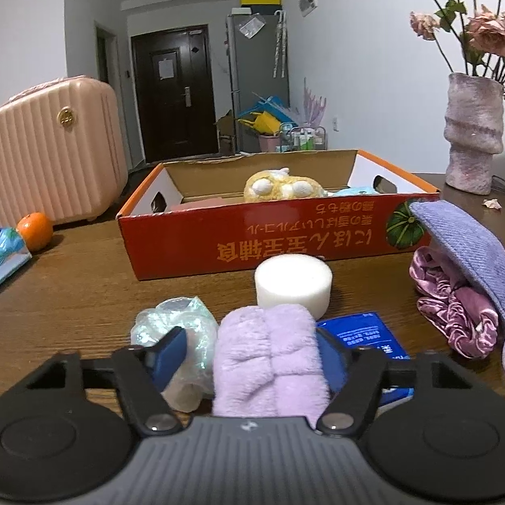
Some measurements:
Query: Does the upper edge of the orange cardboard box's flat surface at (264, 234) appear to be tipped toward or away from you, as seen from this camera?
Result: Toward.
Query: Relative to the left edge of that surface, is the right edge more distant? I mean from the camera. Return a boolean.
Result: True
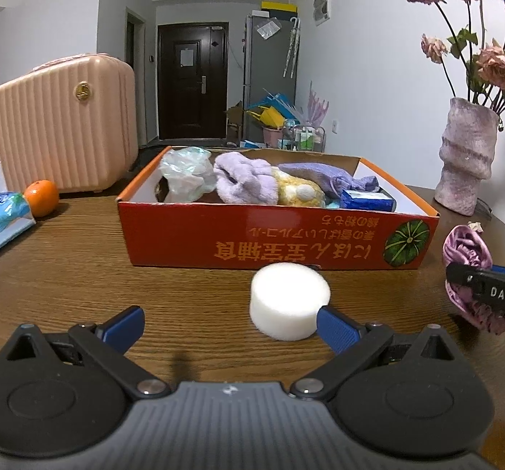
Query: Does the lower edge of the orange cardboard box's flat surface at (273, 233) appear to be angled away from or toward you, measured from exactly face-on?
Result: Away.
